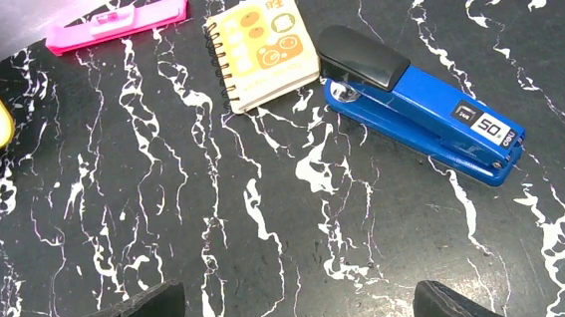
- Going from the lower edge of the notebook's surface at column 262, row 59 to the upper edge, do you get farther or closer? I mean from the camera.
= Farther
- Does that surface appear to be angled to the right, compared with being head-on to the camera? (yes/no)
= No
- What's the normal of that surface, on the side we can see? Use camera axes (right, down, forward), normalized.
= (-0.31, -0.45, -0.84)
